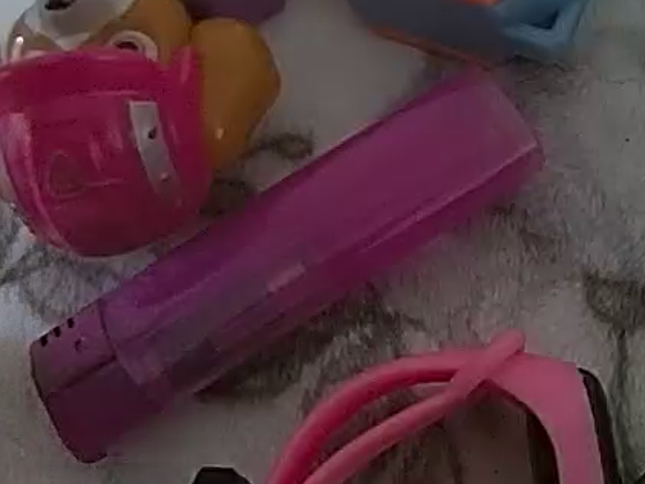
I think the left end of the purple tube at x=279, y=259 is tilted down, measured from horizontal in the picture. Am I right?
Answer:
yes
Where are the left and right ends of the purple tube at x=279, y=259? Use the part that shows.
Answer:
x=43, y=412 and x=518, y=108
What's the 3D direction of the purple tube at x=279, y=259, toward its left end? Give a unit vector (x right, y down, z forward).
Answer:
(-0.84, 0.54, -0.01)
